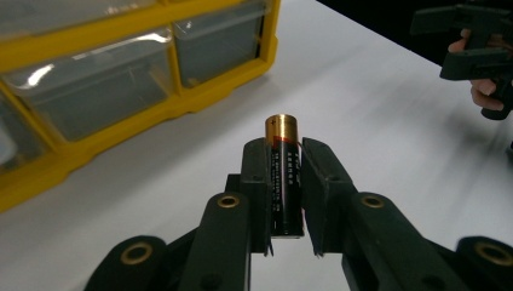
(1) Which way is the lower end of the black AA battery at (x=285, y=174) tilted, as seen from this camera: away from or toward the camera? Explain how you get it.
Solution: Ends: lower (x=290, y=237); upper (x=280, y=114)
Axis, upper to lower (right, down, forward): x=0.03, y=0.90, z=-0.43
Result: Toward.
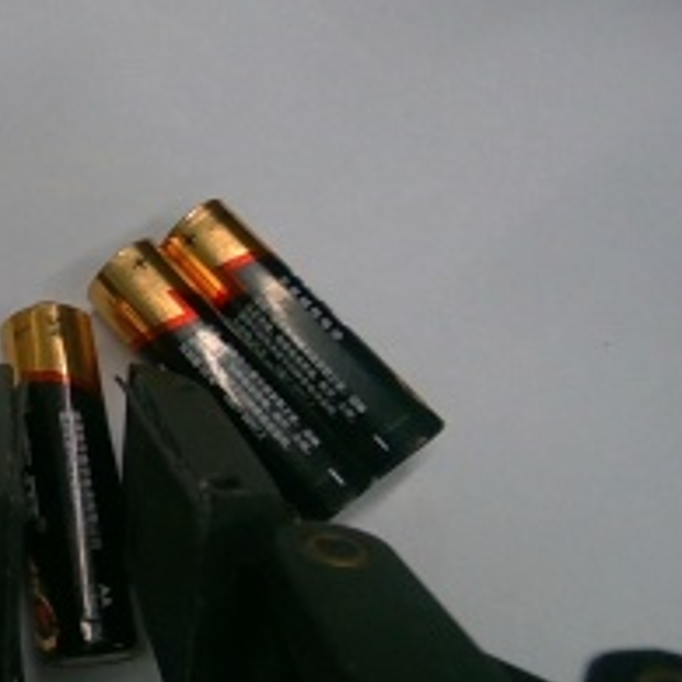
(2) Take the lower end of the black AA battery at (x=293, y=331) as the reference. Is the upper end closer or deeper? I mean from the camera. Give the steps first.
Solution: Ends: upper (x=183, y=218); lower (x=412, y=452)
Axis, lower to upper (right, down, forward): x=-0.67, y=-0.73, z=0.10
Result: Deeper.
